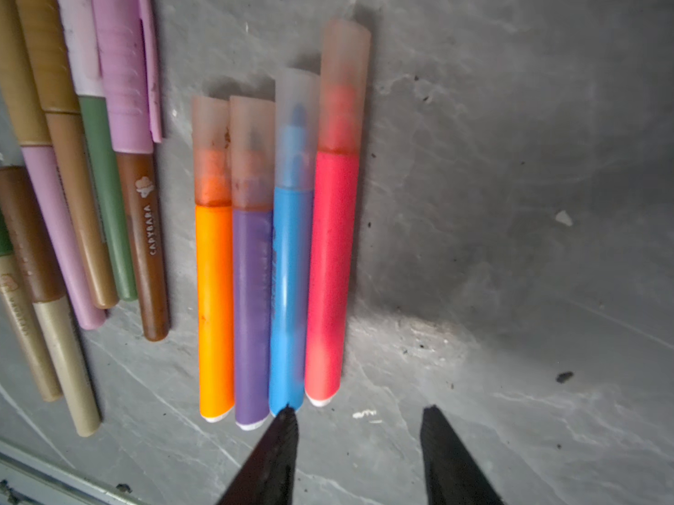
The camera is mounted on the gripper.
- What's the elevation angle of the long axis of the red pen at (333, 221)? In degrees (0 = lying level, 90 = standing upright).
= 2 deg.
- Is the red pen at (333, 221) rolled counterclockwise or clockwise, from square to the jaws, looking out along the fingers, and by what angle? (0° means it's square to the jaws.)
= 5 deg CW.
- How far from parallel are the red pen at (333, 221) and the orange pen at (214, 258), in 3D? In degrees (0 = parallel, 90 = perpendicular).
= 1 deg.
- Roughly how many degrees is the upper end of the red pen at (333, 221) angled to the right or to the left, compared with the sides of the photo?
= 4 deg right.
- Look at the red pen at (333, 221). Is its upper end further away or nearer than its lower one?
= Nearer.
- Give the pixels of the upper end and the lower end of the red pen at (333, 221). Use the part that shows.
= (348, 20) and (321, 406)
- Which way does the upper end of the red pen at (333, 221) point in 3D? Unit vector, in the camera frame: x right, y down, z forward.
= x=0.07, y=-0.95, z=-0.29
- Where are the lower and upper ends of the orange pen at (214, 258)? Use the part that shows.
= (217, 421) and (211, 97)
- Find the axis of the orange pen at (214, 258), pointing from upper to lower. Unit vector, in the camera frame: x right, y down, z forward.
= x=-0.09, y=0.95, z=0.30
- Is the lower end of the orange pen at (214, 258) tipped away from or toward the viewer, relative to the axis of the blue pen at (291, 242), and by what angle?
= 2 deg away.
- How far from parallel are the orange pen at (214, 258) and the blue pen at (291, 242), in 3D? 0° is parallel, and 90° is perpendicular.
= 2 deg.
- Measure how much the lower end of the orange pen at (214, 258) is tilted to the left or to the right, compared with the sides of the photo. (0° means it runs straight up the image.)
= 1 deg right.
